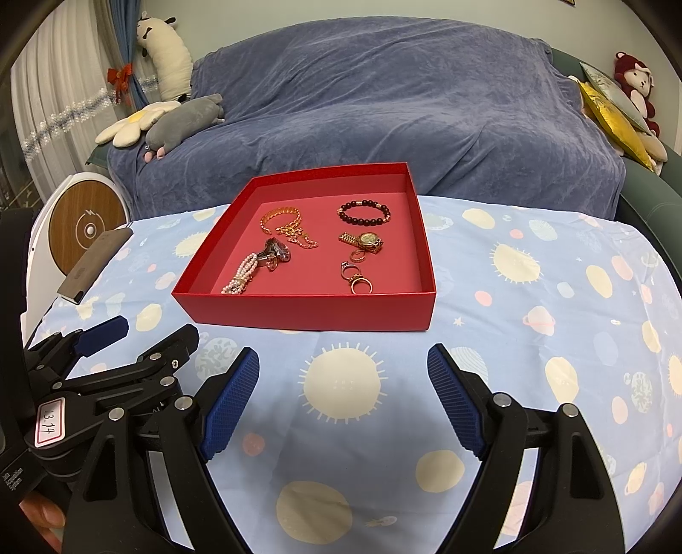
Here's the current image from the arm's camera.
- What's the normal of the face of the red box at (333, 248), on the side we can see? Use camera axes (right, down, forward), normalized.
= x=-0.14, y=-0.67, z=-0.73
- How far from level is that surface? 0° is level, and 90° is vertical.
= 1°
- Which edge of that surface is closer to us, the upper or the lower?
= the lower edge
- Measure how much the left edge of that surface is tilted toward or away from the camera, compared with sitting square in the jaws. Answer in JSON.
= {"direction": "away", "degrees": 8}
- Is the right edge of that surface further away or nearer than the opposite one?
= nearer
